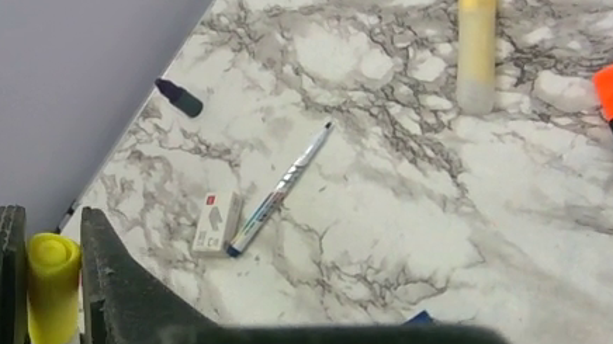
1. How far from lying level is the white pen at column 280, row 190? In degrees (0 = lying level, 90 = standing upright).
6 deg
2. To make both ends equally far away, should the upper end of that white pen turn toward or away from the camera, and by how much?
Turn it 7 deg toward the camera
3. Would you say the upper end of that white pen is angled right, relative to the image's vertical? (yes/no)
Yes
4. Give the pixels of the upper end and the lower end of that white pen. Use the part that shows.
column 333, row 122 and column 229, row 255
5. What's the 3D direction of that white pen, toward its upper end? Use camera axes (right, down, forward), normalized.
(0.59, -0.79, 0.17)
